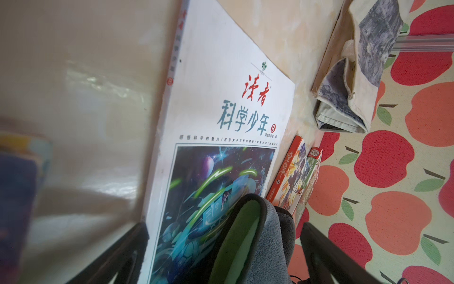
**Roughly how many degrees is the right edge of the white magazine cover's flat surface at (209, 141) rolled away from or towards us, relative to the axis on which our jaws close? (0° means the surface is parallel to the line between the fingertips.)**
Away from us by 47 degrees

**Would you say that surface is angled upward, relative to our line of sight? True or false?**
False

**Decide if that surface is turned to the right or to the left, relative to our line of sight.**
To the right

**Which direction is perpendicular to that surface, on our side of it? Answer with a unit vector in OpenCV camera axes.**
(0.75, 0.29, -0.60)

